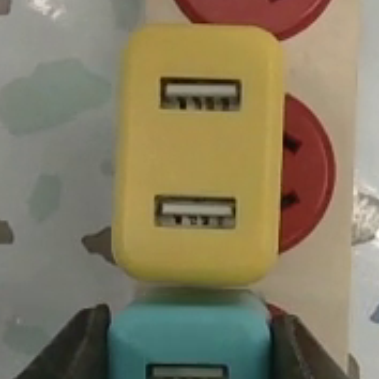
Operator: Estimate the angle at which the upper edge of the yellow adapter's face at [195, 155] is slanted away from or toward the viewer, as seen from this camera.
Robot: away by 7 degrees
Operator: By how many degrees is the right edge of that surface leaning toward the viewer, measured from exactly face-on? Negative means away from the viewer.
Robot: 1
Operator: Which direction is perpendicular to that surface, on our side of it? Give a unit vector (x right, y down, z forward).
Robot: x=-0.02, y=-0.07, z=-1.00
